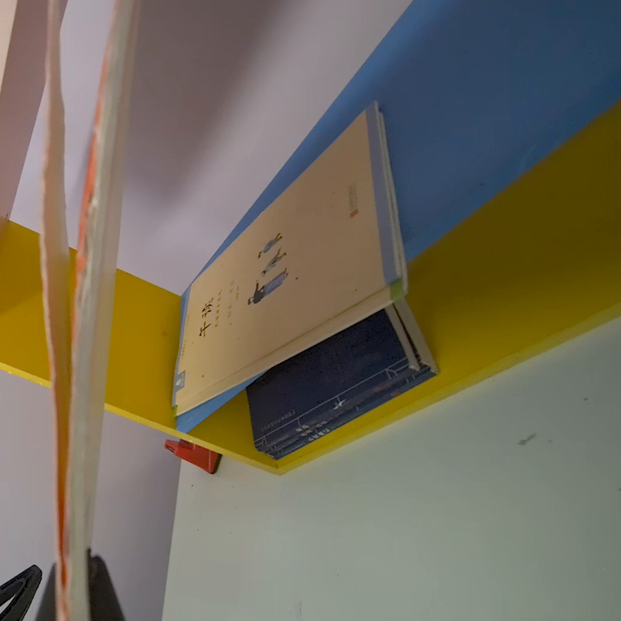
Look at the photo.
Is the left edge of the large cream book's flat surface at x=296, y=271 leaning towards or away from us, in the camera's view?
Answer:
Away from us.
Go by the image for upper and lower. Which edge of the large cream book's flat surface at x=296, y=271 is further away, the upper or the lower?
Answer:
The upper edge.
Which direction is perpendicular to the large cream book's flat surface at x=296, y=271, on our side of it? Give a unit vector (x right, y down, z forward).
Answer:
[-0.73, -0.34, -0.60]
